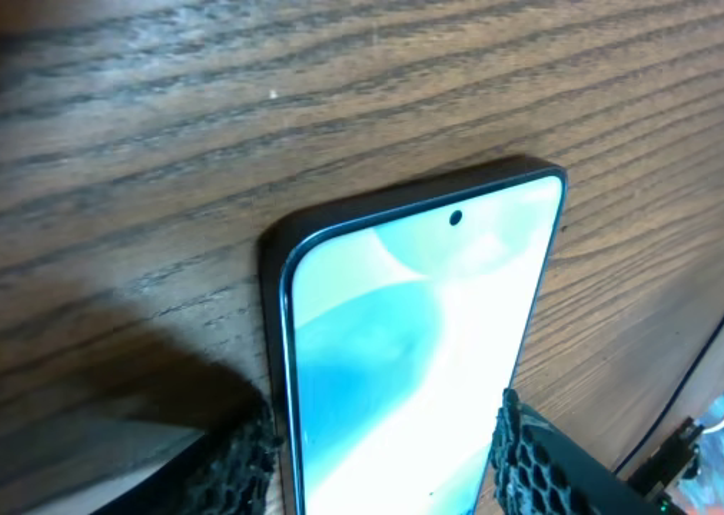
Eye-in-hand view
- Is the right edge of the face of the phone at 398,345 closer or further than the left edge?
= further
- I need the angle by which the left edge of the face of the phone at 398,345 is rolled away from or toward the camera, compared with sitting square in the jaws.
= 36° toward
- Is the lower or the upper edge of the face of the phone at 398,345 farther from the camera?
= lower
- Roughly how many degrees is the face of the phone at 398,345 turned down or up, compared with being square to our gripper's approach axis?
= 9° down
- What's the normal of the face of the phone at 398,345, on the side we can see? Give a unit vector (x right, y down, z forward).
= [0.55, 0.46, -0.70]
